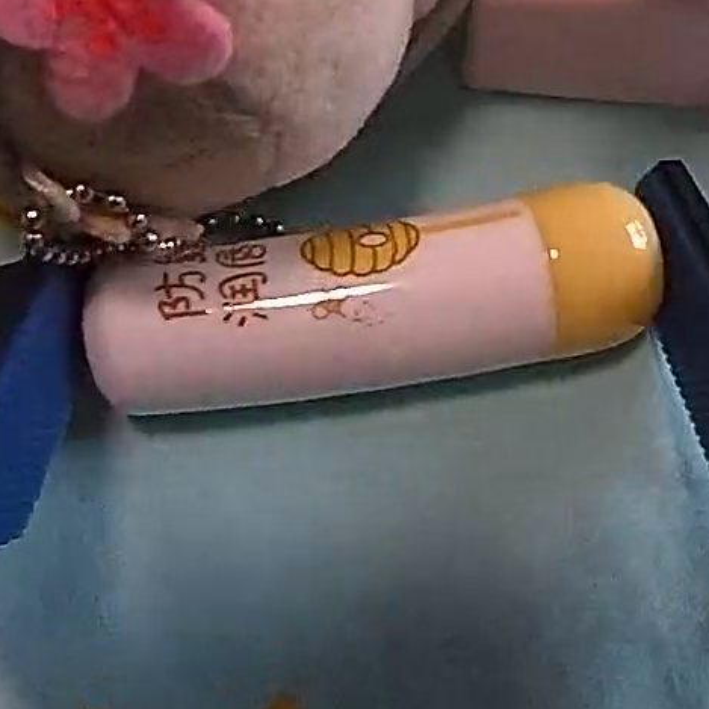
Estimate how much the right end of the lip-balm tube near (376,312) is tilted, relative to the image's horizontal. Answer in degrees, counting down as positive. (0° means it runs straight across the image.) -11
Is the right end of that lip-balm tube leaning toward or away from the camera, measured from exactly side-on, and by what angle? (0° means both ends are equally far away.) away from the camera by 3 degrees
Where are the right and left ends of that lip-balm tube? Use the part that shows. (663,246) and (85,354)
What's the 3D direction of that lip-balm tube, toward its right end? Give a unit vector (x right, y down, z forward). x=0.98, y=-0.19, z=0.02
